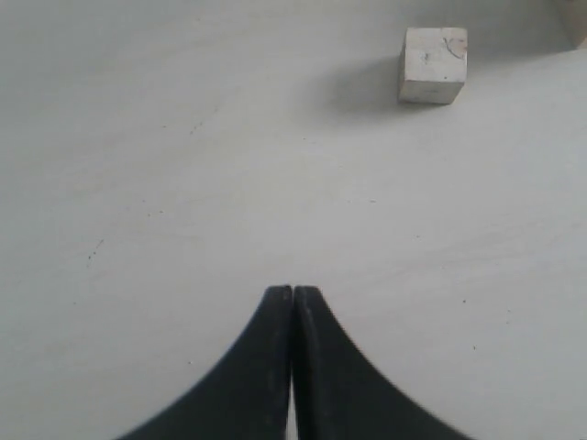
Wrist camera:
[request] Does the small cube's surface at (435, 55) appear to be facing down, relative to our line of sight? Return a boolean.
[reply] false
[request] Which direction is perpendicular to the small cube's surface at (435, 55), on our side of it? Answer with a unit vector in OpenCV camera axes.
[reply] x=-0.12, y=-0.12, z=-0.99
